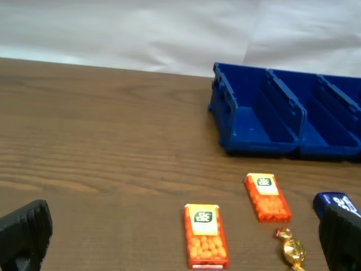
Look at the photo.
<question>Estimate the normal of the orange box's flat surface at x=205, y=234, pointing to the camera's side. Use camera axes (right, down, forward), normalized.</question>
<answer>(0.11, -0.81, -0.58)</answer>
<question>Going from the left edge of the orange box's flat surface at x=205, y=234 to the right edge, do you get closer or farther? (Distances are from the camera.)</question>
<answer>Farther.</answer>
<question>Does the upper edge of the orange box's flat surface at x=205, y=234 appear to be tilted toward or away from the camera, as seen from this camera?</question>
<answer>Away.</answer>
